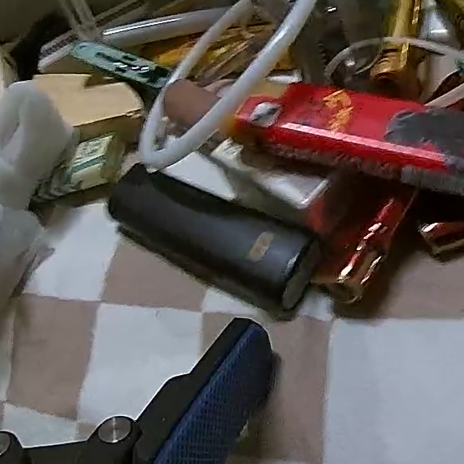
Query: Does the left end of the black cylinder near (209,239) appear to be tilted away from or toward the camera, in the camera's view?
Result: away
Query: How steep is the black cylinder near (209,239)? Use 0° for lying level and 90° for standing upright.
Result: 0°
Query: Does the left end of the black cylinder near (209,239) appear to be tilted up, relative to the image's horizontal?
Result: yep
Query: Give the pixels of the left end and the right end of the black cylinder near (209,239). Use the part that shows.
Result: (110,188) and (311,285)
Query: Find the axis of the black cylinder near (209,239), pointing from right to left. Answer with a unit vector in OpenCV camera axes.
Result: (-0.74, -0.30, 0.60)
